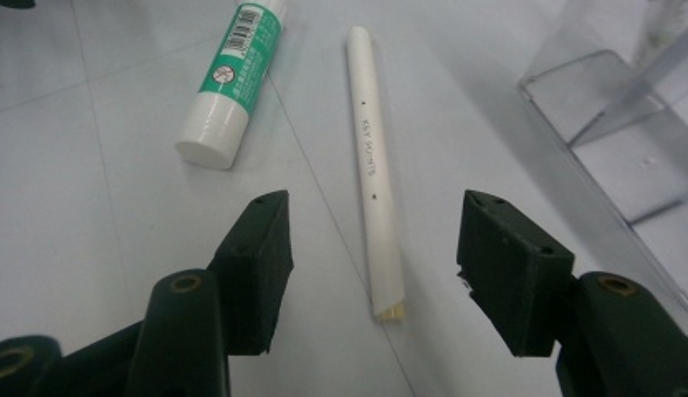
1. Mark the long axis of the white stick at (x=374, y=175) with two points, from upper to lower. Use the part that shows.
(x=357, y=26) and (x=391, y=319)
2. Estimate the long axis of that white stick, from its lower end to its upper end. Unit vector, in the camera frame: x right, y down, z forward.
x=-0.07, y=-0.92, z=0.39
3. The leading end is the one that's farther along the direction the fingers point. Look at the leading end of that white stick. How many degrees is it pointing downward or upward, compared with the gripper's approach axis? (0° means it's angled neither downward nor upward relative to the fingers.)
up by 49°
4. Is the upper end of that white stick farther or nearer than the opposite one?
farther
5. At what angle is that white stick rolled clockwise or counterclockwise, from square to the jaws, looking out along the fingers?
CCW by 6°
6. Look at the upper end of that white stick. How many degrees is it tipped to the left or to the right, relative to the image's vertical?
left by 7°
